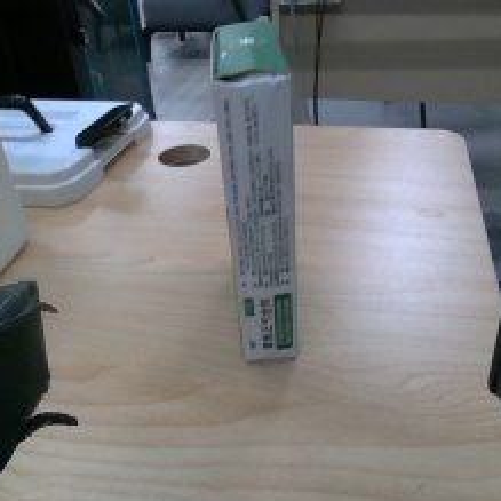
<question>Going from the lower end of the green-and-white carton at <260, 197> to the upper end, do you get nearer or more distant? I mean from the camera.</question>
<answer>nearer</answer>
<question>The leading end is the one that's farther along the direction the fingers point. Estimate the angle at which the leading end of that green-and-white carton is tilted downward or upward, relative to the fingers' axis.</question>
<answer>72° down</answer>
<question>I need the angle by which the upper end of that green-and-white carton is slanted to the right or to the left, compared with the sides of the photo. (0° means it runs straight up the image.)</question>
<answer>4° left</answer>
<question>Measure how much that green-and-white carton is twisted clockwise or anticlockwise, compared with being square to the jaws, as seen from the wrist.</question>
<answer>6° anticlockwise</answer>
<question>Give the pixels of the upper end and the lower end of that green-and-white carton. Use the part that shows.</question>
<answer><248, 18> and <271, 360></answer>
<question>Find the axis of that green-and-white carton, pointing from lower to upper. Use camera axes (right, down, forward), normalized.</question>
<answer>(-0.07, -0.83, -0.55)</answer>
